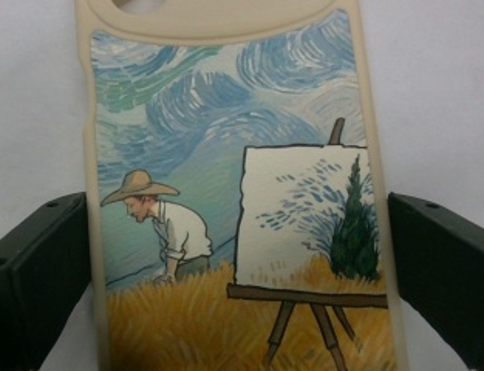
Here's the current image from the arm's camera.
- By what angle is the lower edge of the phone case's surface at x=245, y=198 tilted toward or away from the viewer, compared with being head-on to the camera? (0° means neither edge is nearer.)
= toward the viewer by 4°
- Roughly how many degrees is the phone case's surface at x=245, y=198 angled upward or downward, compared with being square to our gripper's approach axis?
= upward by 24°
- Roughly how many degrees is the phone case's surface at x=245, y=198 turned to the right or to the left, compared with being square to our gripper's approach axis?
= to the right by 1°
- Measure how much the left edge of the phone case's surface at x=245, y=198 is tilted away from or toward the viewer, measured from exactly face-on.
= toward the viewer by 7°
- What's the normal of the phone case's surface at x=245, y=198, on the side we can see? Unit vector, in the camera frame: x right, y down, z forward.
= x=0.11, y=-0.11, z=-0.99
